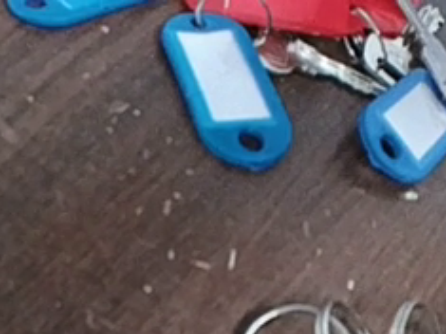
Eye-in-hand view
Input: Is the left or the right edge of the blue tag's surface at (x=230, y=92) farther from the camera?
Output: right
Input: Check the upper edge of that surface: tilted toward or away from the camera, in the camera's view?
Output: away
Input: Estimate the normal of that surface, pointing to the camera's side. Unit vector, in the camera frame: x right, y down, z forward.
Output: x=0.24, y=-0.57, z=-0.79
